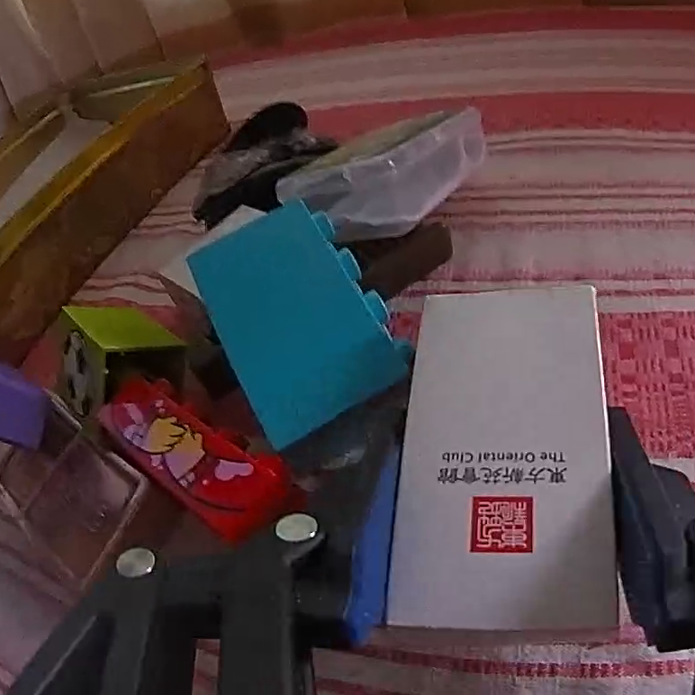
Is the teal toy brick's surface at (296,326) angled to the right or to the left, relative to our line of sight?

to the left

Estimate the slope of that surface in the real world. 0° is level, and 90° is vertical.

21°

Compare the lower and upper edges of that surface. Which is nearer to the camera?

the lower edge

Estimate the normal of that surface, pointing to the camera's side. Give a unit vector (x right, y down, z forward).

(-0.11, -0.40, -0.91)

